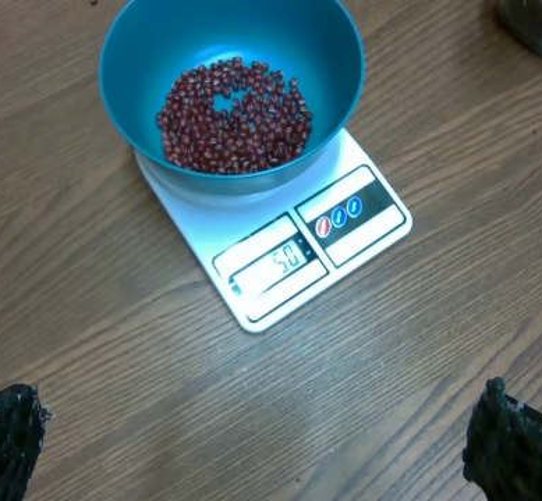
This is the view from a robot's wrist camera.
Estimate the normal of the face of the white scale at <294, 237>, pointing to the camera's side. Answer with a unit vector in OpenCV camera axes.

(0.07, -0.22, -0.97)

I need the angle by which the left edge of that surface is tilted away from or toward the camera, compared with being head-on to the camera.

7 degrees toward

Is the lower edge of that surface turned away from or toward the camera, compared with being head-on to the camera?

Toward

